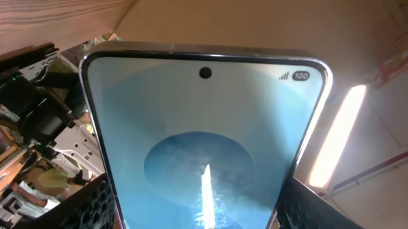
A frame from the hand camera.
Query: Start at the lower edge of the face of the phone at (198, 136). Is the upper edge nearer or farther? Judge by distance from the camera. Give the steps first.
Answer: Normal (right, down, forward): x=0.00, y=0.53, z=-0.85
Result: Nearer.
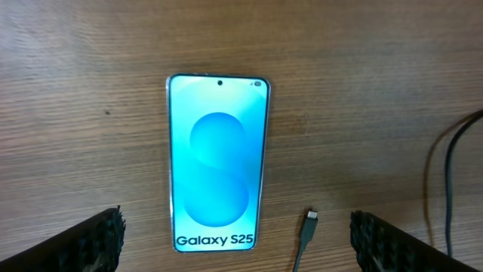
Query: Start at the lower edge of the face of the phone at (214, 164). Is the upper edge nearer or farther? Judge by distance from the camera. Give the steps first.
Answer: Normal (right, down, forward): x=0.13, y=0.29, z=-0.95
Result: Nearer.
